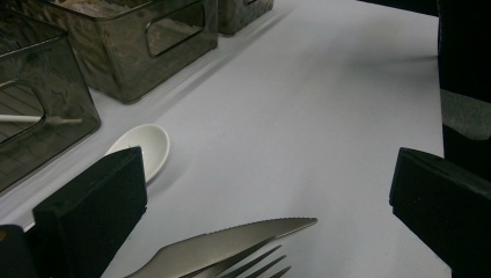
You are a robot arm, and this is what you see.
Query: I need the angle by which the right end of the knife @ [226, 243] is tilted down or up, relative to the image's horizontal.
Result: up by 16 deg
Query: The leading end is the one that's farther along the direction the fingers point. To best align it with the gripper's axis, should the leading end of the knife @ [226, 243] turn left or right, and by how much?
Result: turn it left by 71 deg
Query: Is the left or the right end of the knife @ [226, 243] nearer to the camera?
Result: left
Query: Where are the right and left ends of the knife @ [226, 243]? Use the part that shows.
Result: [315, 216] and [126, 272]
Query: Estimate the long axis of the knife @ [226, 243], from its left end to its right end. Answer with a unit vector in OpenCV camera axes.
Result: x=0.94, y=-0.17, z=0.28
